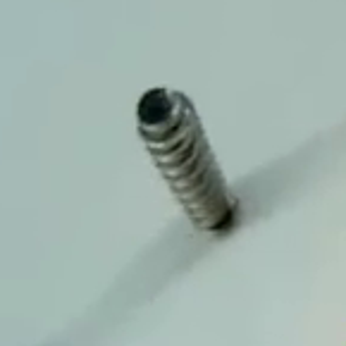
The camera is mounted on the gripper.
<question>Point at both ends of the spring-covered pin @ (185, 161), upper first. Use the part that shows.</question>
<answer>(151, 89) and (223, 230)</answer>
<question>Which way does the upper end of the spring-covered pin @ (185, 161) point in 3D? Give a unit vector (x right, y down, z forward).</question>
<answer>[-0.30, -0.51, -0.80]</answer>
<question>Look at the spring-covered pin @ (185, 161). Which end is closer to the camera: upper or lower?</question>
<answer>Upper</answer>
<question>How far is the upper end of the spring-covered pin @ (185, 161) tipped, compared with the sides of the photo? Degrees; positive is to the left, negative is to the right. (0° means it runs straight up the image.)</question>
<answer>27</answer>
